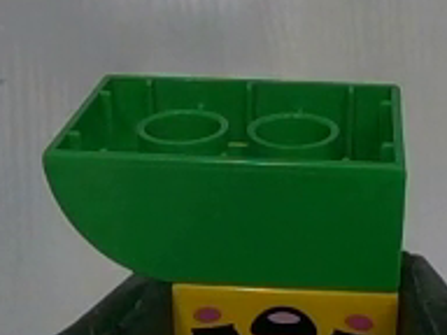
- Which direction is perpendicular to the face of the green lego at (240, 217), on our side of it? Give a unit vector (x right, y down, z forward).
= (-0.16, 0.44, -0.88)
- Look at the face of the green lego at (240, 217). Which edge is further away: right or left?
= The left edge
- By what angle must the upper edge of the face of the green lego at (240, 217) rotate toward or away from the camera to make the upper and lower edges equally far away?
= Turn it away from the camera by 30 deg
